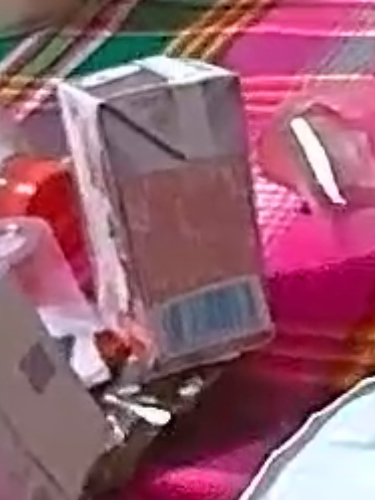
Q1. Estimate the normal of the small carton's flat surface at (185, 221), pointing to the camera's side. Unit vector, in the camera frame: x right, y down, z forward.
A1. [0.21, 0.21, -0.95]

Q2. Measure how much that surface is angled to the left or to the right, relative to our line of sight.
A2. 12° to the right

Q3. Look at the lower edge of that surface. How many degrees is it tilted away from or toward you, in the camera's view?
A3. 11° away from me

